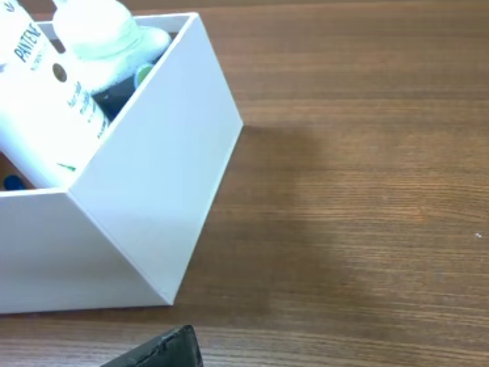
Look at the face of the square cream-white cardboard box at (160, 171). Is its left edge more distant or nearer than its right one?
Nearer
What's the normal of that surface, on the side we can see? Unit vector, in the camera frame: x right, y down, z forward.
x=0.93, y=-0.06, z=-0.36
